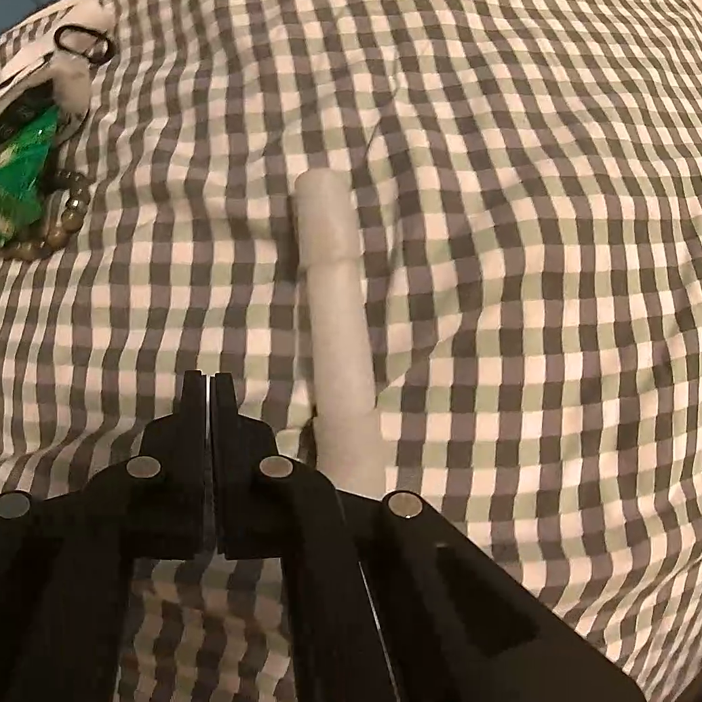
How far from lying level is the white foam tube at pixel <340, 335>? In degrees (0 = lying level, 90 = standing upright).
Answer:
1°.
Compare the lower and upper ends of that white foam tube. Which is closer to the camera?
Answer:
The lower end.
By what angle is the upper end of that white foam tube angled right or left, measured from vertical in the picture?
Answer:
6° left.
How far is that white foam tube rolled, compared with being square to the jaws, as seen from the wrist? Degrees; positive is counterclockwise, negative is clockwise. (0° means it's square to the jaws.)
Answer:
3
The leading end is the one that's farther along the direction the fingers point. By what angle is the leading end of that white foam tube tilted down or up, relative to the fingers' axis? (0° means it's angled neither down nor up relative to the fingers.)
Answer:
56° up.
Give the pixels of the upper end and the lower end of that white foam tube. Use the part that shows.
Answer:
<314, 169> and <351, 501>
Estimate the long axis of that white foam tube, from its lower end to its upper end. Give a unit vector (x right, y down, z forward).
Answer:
x=-0.12, y=-0.99, z=0.12
